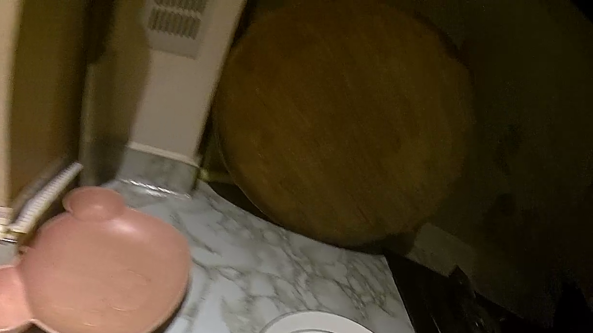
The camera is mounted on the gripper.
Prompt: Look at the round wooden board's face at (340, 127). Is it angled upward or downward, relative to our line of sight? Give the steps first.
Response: Normal (right, down, forward): [0.11, 0.40, -0.91]
Result: Down.

